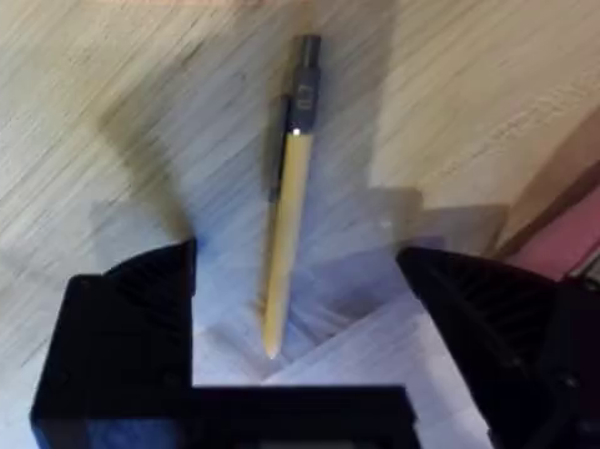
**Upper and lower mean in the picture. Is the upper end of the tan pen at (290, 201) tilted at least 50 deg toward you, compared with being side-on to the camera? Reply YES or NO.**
NO

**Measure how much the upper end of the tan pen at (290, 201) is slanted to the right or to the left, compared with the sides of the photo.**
to the right by 7 deg

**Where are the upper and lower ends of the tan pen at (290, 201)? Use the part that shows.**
(312, 35) and (270, 357)

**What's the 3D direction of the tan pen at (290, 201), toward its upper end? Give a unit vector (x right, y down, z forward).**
(0.12, -0.88, -0.45)

